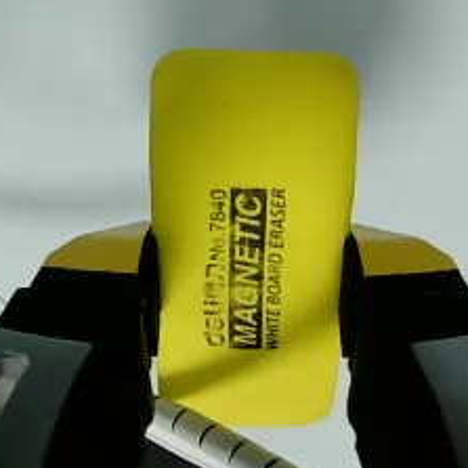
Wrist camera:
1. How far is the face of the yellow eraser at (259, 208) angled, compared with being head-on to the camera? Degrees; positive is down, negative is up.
13
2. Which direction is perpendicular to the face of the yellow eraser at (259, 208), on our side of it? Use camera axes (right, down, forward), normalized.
(-0.01, 0.28, -0.96)
